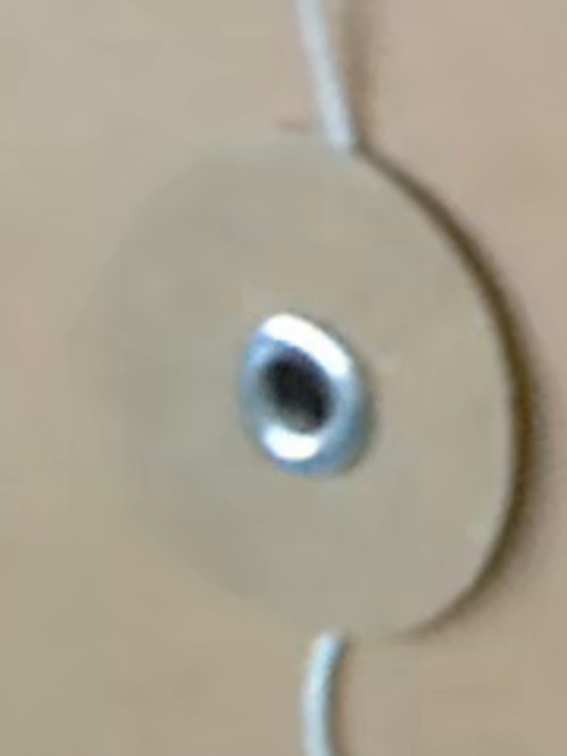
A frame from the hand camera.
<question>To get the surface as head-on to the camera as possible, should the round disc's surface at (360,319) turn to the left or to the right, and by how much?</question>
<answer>Turn it right by 39 degrees</answer>
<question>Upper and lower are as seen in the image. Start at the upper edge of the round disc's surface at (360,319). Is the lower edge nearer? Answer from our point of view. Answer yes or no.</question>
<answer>No</answer>
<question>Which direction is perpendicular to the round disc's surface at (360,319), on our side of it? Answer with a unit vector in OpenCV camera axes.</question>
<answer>(-0.61, 0.40, -0.69)</answer>
